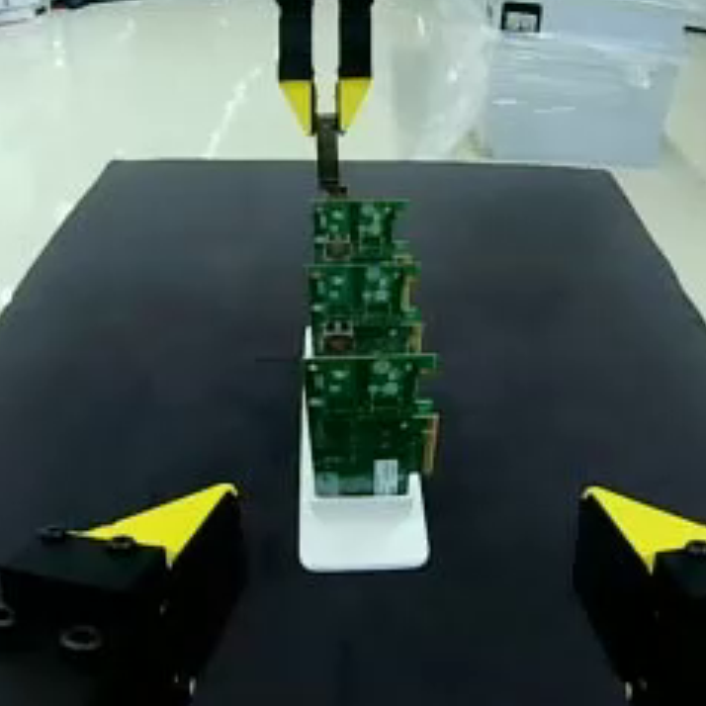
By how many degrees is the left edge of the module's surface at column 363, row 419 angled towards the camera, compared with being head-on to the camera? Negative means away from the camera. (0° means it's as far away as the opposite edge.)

4

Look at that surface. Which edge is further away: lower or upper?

lower

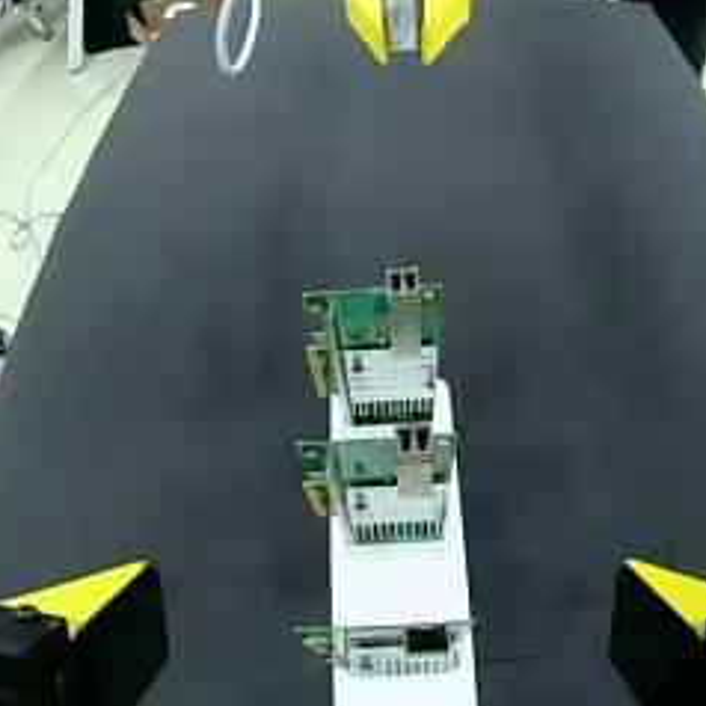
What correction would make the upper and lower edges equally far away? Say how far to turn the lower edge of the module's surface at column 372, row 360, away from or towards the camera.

turn it towards the camera by 57°

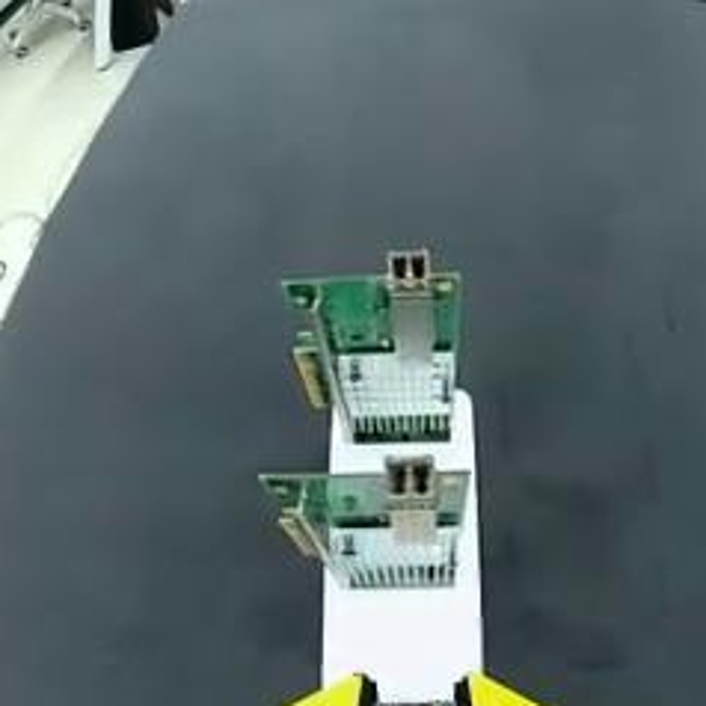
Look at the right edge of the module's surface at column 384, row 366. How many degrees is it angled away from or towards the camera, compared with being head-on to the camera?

towards by 6°

